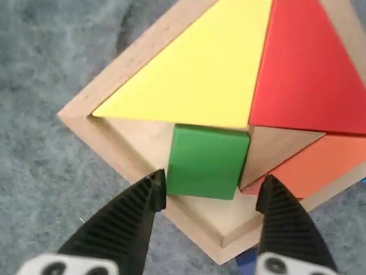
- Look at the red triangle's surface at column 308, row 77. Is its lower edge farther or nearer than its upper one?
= Farther
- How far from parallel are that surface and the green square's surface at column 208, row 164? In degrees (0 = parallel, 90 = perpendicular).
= 1°
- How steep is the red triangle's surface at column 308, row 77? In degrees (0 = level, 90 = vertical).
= 2°
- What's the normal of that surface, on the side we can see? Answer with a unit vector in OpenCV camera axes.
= (0.05, 0.41, -0.91)
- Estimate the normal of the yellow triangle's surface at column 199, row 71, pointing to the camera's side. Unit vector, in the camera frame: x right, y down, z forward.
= (0.04, 0.40, -0.92)
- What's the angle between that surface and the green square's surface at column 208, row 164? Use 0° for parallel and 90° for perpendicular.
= 1°
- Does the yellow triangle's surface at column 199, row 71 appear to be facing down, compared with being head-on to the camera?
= Yep
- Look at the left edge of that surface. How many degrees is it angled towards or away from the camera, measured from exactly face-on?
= Towards the camera by 6°
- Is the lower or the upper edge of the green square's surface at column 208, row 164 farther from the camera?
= The lower edge
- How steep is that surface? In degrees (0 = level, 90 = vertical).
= 1°
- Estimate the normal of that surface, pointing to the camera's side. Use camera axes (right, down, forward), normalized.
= (0.06, 0.41, -0.91)
